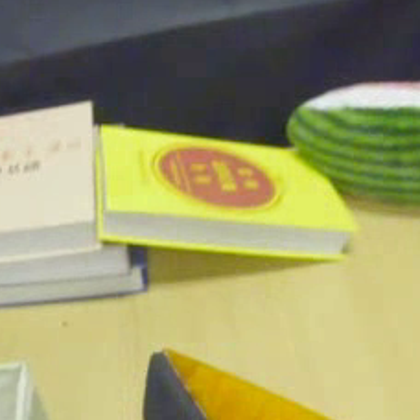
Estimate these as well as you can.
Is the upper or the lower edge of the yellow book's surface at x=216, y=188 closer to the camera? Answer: Lower
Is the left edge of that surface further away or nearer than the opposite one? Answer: Nearer
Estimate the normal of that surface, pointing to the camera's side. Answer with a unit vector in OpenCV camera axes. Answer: [0.28, -0.79, -0.54]
